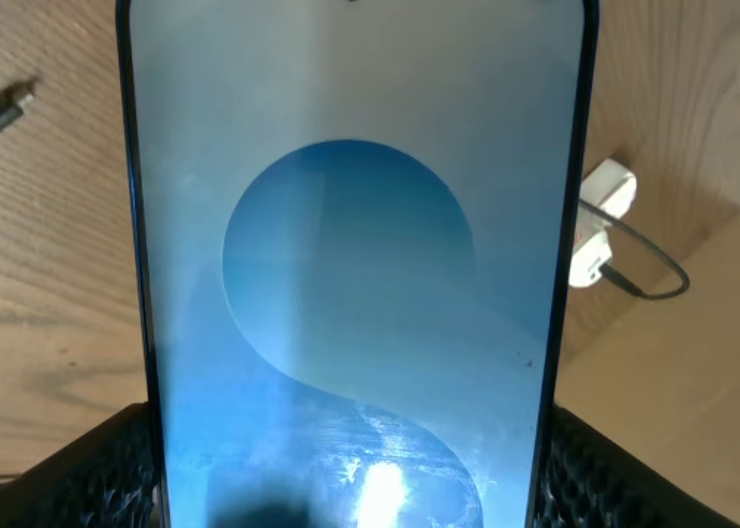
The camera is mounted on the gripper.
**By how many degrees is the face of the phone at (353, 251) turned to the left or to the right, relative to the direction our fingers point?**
Left by 4 degrees.

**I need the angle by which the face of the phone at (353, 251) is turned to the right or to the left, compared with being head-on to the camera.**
Left by 4 degrees.

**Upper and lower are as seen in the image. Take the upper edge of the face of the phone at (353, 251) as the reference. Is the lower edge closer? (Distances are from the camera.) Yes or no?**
No.

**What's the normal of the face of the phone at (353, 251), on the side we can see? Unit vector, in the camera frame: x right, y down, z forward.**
[-0.03, 0.26, -0.97]

